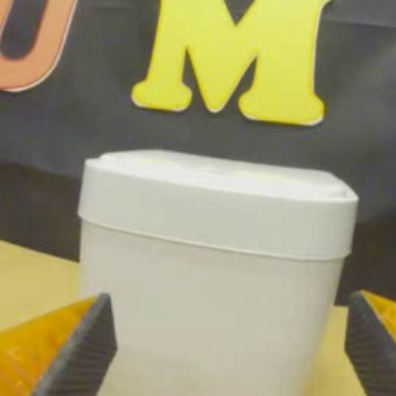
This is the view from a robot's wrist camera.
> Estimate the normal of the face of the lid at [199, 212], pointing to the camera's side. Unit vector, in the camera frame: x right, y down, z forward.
[-0.18, 0.15, -0.97]
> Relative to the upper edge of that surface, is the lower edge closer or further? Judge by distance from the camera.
further
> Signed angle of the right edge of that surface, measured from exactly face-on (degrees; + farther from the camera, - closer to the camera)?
-10
